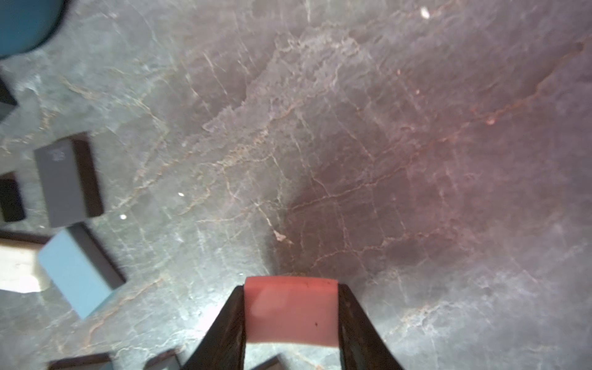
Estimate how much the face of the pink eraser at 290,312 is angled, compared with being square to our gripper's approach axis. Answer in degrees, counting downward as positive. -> -32
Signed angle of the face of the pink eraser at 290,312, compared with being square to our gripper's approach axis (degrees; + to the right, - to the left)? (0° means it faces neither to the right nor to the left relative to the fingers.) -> -2
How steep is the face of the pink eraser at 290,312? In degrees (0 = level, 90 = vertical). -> 6°
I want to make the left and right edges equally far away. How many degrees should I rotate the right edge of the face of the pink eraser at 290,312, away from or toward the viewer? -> Turn it away from the viewer by 2°
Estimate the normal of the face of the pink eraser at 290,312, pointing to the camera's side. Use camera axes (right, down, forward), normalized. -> x=-0.01, y=-0.08, z=-1.00
